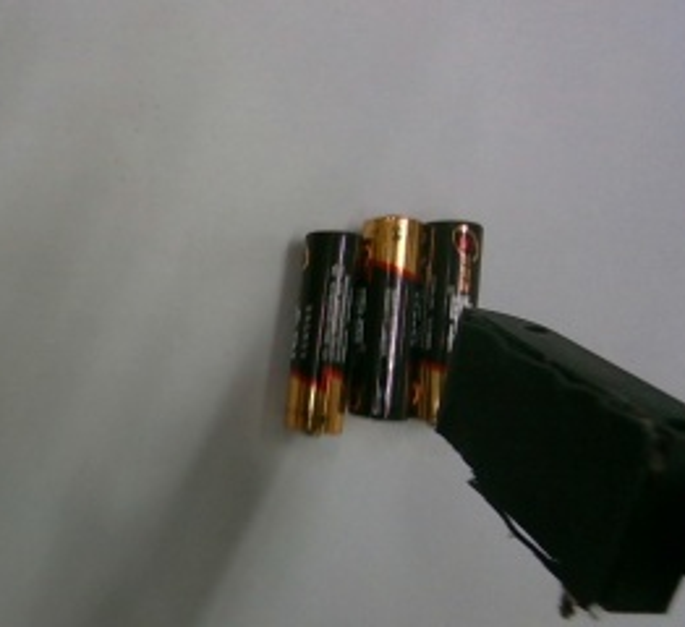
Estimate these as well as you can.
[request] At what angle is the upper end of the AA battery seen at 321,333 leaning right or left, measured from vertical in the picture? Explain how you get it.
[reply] Ends: upper 328,232; lower 314,435
Result: Right by 4 deg.
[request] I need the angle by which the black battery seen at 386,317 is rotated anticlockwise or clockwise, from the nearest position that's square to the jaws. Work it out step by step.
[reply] Ends: upper 394,215; lower 377,418
Axis, lower to upper (right, down, forward): [0.08, -1.00, 0.04]
Fingers: [-0.31, -0.30, 0.90]
Result: Clockwise by 5 deg.
